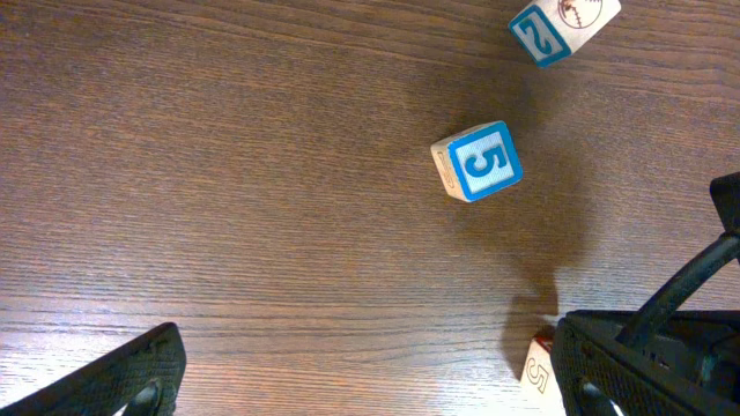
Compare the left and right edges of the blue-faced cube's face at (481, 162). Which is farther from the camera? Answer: right
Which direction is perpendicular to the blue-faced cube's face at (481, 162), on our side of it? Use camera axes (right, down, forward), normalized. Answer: [0.09, 0.13, -0.99]
